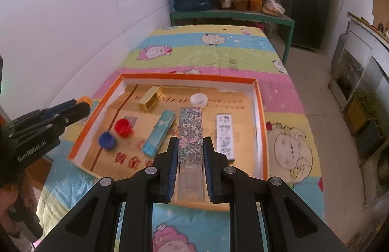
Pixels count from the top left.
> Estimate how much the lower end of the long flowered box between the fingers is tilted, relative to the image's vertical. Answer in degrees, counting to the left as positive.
-1
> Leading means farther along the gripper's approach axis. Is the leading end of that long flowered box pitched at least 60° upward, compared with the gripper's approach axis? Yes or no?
No
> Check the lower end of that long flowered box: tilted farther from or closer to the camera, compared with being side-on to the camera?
Closer
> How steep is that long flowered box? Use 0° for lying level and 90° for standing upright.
13°
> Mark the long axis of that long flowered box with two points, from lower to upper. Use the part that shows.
(191, 202) and (190, 107)
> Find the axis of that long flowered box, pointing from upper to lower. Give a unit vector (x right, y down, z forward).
x=0.02, y=0.92, z=-0.38
